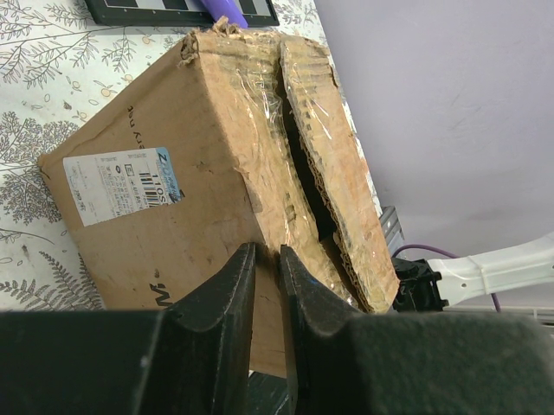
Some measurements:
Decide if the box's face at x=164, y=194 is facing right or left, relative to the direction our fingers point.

left

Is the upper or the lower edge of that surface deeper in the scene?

lower

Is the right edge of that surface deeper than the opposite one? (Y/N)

N

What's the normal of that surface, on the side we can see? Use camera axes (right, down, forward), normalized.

x=-0.57, y=0.35, z=-0.74

